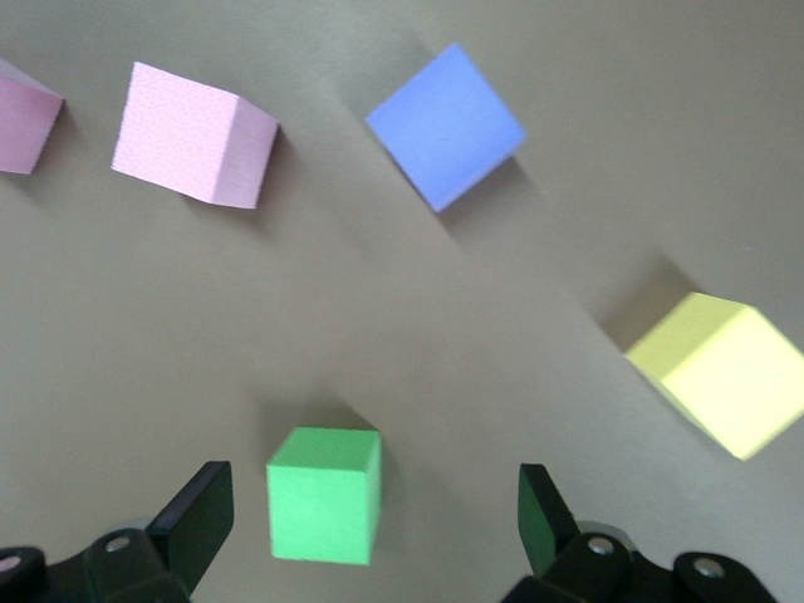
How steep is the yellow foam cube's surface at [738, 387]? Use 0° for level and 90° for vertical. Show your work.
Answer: Normal (right, down, forward): [-0.10, 0.13, -0.99]
Up: [-0.10, 0.14, -0.99]
Result: 1 deg
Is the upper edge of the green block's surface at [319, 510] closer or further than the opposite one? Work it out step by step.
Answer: Normal (right, down, forward): [-0.09, 0.13, -0.99]
Result: Closer
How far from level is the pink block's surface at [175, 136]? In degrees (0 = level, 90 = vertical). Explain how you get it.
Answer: Normal (right, down, forward): [-0.10, 0.15, -0.98]
Up: [-0.10, 0.14, -0.99]
Result: 0 deg
